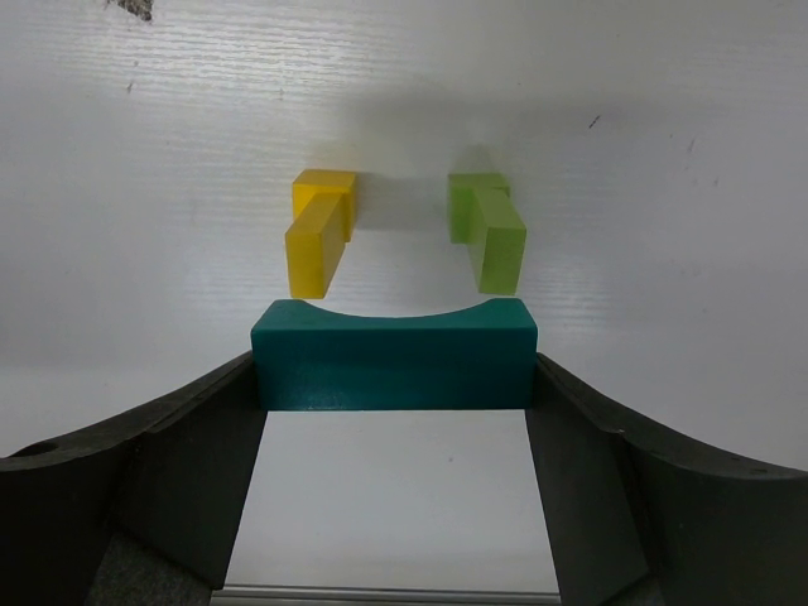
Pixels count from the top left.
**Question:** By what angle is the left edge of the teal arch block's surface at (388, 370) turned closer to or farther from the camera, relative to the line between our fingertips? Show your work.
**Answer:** Normal (right, down, forward): (-0.03, 0.28, -0.96)
Line between the fingertips: (1.00, 0.00, -0.03)
Result: 0°.

